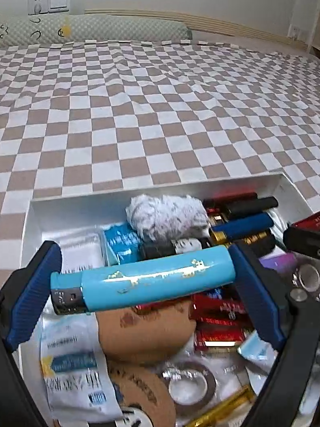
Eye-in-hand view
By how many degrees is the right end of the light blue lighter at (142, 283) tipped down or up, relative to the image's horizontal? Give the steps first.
Ends: right (232, 260); left (51, 296)
Result: up by 11°
